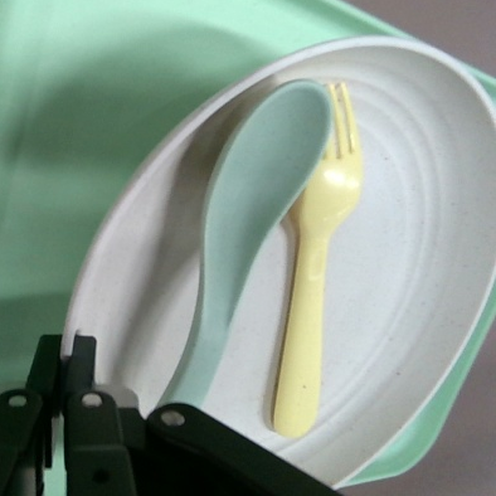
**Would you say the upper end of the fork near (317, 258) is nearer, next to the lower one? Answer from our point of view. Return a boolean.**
True

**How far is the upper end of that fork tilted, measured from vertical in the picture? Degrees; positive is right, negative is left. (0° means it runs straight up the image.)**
10

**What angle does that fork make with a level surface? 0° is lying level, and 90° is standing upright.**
2°.

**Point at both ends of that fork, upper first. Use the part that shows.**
(347, 83) and (285, 436)

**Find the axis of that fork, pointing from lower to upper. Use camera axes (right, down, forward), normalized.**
[0.12, -0.91, -0.41]

